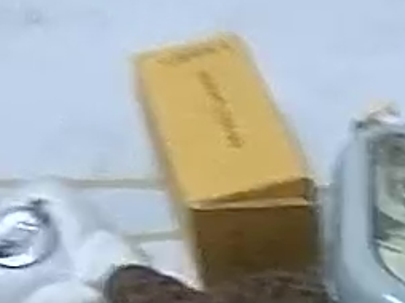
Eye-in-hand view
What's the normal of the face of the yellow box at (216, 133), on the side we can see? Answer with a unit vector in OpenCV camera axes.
x=-0.15, y=-0.77, z=-0.62
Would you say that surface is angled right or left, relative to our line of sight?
left
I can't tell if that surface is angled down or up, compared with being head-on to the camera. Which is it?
up
